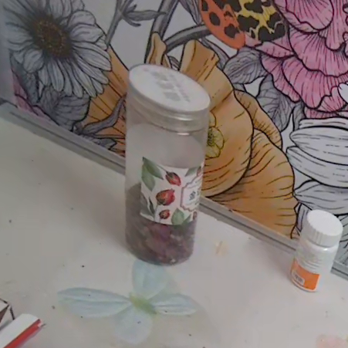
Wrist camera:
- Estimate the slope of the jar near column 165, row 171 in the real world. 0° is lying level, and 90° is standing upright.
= 87°.
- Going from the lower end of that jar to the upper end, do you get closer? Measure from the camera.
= Yes.
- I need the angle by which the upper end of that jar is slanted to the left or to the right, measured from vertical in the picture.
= 2° right.
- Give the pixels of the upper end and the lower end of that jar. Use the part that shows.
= column 170, row 69 and column 162, row 264
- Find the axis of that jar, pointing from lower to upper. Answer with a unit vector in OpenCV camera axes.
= x=0.12, y=-0.85, z=-0.51
